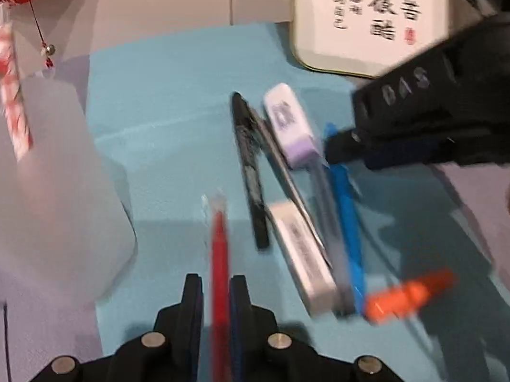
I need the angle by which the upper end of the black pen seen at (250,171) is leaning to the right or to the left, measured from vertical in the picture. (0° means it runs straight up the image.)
left by 10 degrees

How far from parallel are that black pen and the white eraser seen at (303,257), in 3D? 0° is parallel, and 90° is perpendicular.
12 degrees

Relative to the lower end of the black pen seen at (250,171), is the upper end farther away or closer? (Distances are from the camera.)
farther away

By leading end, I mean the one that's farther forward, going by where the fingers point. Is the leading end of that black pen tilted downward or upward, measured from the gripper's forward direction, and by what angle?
up by 43 degrees

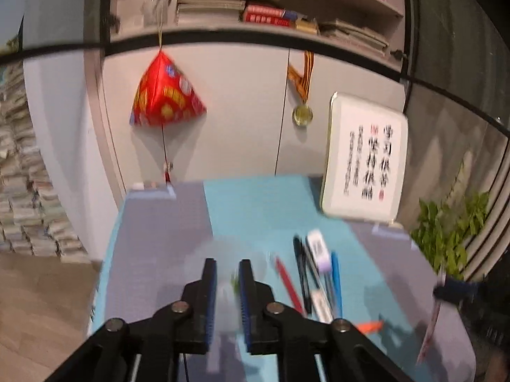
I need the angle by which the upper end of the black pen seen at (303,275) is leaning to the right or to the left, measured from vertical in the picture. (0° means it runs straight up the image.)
left by 8 degrees

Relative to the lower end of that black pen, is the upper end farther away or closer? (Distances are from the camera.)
farther away

